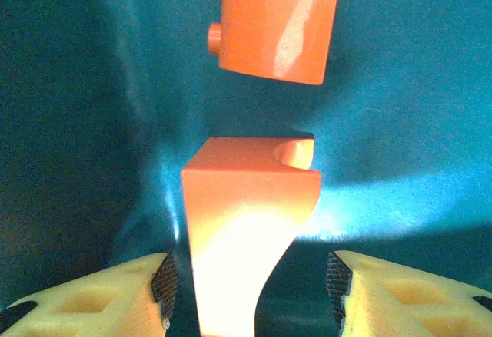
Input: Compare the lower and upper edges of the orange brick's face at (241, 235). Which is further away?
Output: the lower edge
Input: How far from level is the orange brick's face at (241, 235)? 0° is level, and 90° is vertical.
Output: 1 deg
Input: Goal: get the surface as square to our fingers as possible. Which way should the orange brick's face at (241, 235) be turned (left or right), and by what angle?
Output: turn it right by 8 deg
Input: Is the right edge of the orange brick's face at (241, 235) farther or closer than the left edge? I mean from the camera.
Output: closer
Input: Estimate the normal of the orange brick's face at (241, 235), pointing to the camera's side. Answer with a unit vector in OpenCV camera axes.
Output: (-0.14, 0.38, -0.92)
